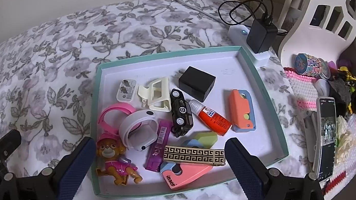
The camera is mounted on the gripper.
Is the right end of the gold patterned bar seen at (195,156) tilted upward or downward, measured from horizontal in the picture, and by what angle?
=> downward by 5 degrees
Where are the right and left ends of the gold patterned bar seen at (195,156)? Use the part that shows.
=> (226,158) and (164,152)
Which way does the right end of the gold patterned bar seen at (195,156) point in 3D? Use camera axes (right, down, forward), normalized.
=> [0.99, 0.11, -0.01]
